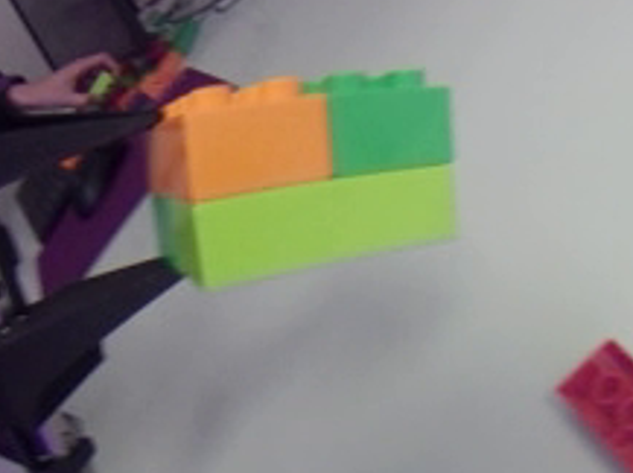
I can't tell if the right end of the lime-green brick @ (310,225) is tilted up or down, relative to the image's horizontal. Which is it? up
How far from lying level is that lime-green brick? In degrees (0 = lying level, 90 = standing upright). 41°
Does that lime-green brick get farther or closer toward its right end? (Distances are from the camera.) farther
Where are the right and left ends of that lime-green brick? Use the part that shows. (455,199) and (166,258)
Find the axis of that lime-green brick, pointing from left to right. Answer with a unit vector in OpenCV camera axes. x=0.92, y=-0.19, z=0.34
